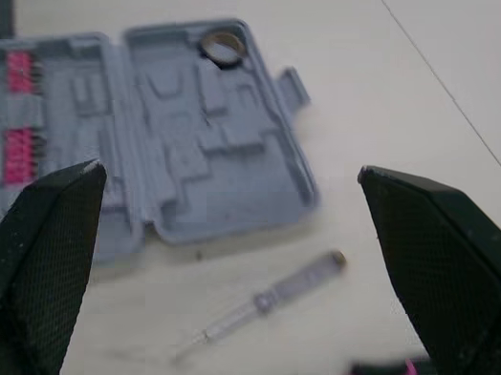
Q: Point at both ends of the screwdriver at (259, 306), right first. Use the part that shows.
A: (344, 257) and (171, 356)
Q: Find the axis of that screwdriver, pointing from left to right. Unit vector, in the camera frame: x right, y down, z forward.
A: (0.86, -0.43, 0.28)
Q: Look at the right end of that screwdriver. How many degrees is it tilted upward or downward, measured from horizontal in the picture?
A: 30° up.
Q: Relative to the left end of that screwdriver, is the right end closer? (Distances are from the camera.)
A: Nope.
